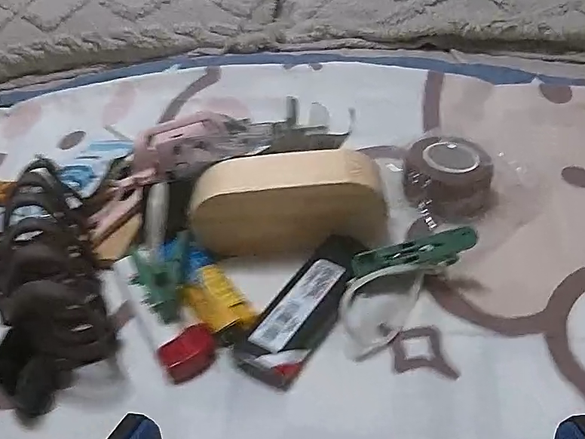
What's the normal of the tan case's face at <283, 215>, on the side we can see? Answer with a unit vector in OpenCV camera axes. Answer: (0.02, 0.59, -0.81)
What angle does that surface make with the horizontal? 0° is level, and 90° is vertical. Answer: 89 degrees
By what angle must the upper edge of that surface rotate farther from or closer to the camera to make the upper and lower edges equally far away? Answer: turn it farther from the camera by 35 degrees
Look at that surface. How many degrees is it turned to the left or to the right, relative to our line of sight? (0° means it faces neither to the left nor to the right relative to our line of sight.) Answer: 0 degrees
